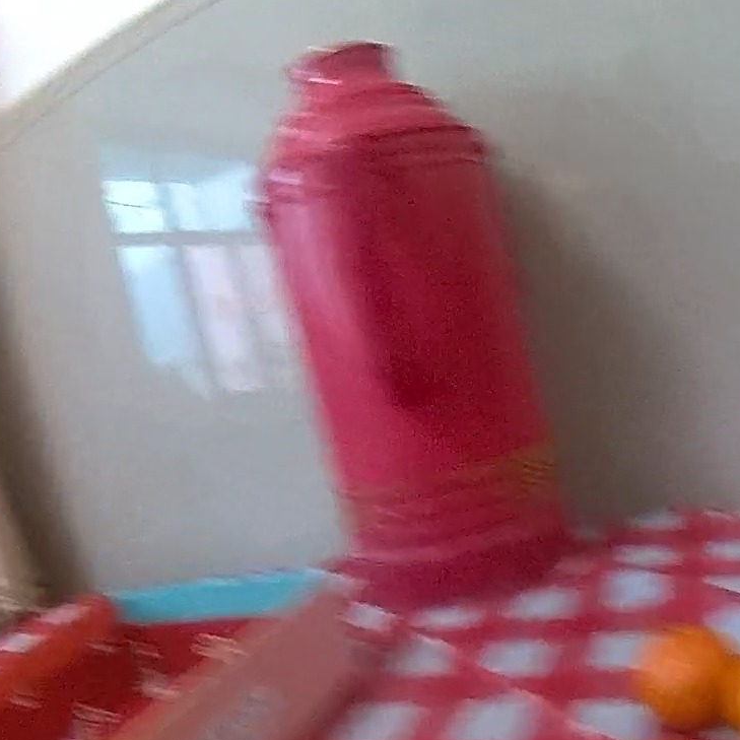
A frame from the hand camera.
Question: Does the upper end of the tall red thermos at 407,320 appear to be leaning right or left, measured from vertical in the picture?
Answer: Left

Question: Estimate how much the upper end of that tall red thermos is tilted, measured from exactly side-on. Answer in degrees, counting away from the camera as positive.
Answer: 0

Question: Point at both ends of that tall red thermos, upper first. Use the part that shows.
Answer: 342,44 and 469,603

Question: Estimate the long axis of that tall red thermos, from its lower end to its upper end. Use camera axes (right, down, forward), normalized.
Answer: [-0.23, -0.97, -0.05]

